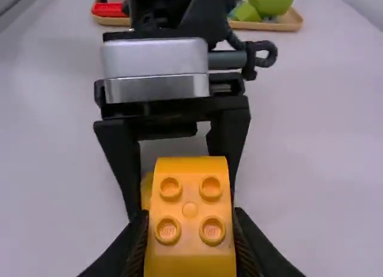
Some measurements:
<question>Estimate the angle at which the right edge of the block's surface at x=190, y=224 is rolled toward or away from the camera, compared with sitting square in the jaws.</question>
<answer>1° toward.</answer>
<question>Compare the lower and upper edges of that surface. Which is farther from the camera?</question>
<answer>Upper.</answer>
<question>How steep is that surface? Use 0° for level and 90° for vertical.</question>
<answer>8°.</answer>
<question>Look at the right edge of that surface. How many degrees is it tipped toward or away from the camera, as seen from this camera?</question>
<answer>2° toward.</answer>
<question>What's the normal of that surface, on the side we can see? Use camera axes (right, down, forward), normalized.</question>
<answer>x=-0.03, y=-0.57, z=-0.82</answer>
